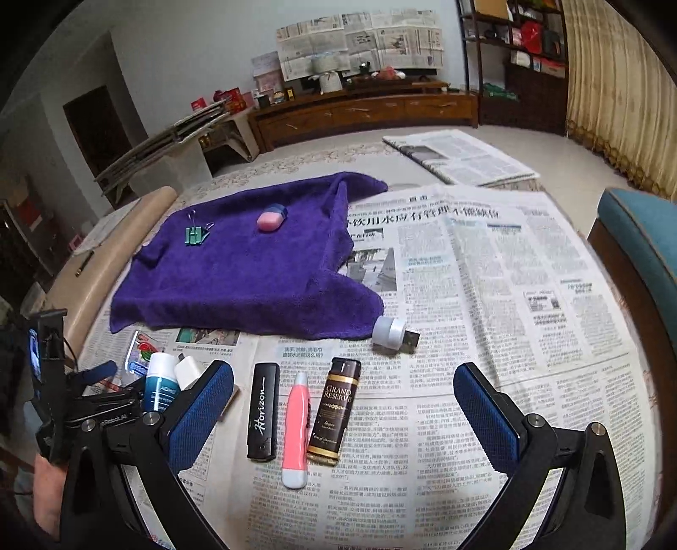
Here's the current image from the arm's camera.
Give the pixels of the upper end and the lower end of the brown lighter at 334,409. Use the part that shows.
349,358 and 319,460
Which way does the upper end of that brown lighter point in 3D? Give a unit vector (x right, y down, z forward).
(0.27, -0.74, 0.61)
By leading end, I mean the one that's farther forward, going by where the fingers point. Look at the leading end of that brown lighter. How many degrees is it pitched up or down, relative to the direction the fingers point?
38 degrees up
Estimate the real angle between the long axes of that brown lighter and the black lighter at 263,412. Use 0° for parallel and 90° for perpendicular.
19 degrees
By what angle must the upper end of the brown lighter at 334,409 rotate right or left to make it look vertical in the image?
Turn it 17 degrees left
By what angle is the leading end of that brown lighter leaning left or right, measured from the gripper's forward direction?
19 degrees right
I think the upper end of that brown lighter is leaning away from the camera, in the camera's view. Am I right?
Yes
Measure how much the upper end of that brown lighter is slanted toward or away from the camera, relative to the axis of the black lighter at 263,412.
5 degrees toward the camera
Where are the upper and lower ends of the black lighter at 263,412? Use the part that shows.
267,361 and 262,462
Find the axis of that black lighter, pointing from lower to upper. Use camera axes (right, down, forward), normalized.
(-0.05, -0.72, 0.69)
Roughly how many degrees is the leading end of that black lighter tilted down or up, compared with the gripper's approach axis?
34 degrees up
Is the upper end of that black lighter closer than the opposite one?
No
